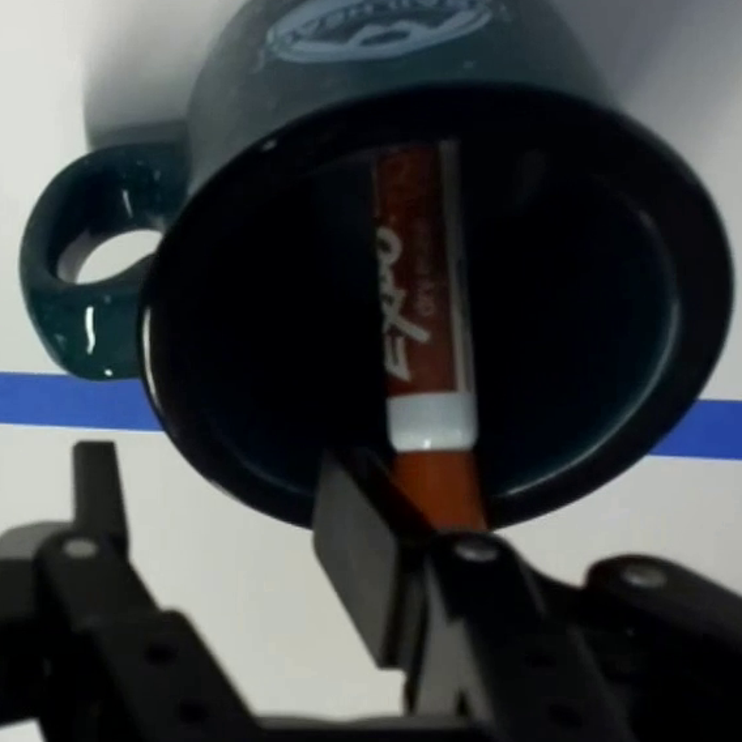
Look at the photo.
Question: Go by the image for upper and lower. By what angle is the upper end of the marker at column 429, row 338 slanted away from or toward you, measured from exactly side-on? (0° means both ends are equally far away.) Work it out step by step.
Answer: Ends: upper column 418, row 144; lower column 441, row 530
Axis, lower to upper (right, down, forward): [-0.06, -1.00, -0.04]
Result: 1° toward me

